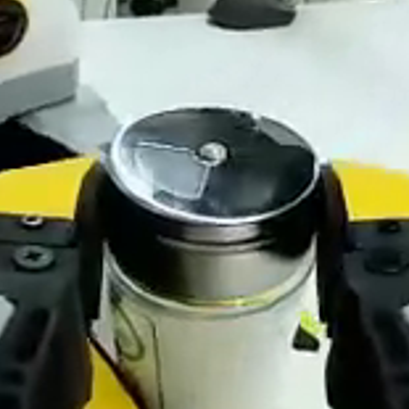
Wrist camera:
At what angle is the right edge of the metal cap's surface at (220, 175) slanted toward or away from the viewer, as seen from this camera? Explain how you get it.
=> Normal (right, down, forward): x=0.02, y=-0.74, z=-0.67
Result: Away by 3 degrees
